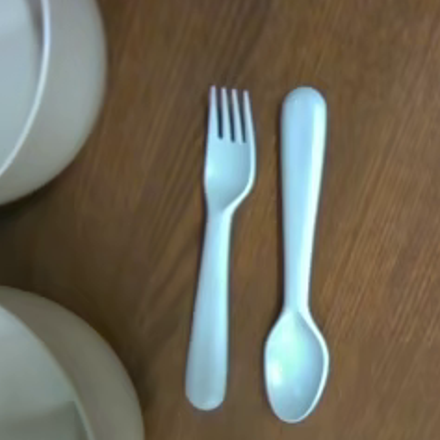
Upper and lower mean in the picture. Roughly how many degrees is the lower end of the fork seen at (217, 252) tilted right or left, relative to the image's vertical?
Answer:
Left by 6°
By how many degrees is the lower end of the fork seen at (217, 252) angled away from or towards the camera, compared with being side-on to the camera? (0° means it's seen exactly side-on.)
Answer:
Away from the camera by 6°
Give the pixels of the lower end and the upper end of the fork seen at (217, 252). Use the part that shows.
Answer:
(201, 409) and (234, 89)
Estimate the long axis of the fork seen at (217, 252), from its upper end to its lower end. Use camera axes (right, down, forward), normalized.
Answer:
x=-0.12, y=0.99, z=0.05
